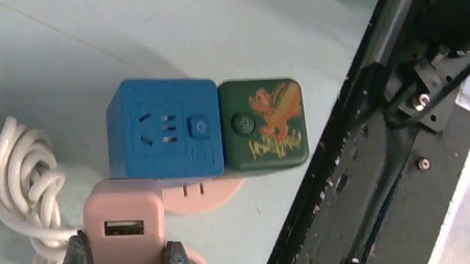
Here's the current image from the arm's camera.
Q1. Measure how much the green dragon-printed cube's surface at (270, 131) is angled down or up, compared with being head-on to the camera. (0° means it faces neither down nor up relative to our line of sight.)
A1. 13° up

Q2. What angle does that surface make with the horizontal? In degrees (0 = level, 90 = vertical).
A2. 1°

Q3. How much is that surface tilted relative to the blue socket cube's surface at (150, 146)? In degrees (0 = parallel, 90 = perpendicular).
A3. 0°

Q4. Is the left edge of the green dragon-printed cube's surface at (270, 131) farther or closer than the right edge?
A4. Closer

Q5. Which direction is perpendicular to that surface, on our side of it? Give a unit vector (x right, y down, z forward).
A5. x=0.38, y=-0.20, z=-0.90

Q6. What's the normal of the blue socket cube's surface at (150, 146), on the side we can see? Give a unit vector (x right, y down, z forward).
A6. x=0.39, y=-0.20, z=-0.90

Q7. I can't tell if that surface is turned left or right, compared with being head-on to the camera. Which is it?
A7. Right

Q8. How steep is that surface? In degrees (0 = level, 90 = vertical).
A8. 1°

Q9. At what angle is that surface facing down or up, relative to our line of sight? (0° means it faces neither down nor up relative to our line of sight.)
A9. 10° up

